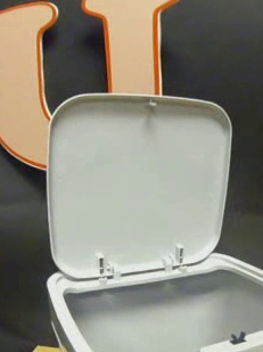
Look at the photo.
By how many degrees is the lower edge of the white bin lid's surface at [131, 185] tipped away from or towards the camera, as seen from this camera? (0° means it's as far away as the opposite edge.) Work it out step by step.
Normal (right, down, forward): (0.36, 0.10, -0.93)
Result: 8 degrees away from the camera.
